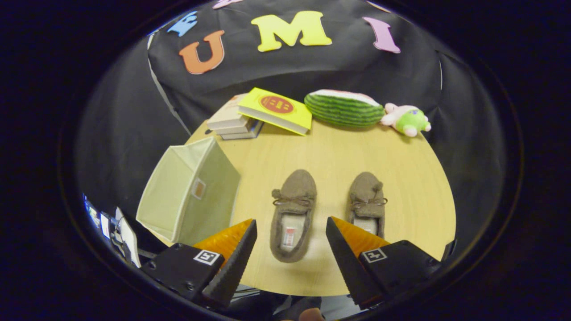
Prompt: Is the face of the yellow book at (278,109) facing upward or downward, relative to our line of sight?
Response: Up

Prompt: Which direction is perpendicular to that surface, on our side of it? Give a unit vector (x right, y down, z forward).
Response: x=0.33, y=-0.51, z=-0.79

